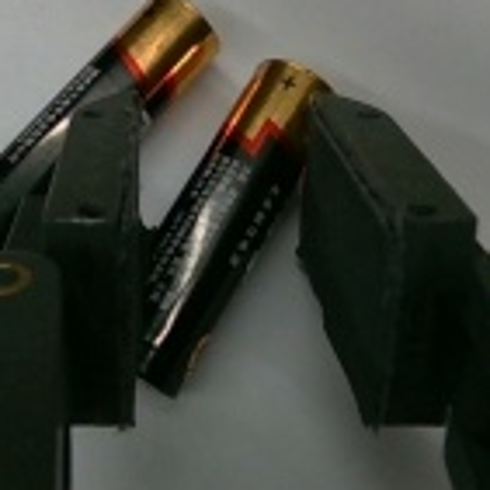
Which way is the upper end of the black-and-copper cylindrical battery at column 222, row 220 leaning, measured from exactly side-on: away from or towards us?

away

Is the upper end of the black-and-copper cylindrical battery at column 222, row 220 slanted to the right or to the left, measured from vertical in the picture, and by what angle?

right by 25 degrees

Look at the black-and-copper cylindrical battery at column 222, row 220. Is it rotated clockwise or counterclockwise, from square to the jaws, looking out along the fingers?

CW

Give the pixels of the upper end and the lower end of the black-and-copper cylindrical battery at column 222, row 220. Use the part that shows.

column 295, row 63 and column 145, row 382

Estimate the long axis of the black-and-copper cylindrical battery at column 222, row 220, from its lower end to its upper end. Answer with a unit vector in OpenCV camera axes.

x=0.41, y=-0.89, z=0.21

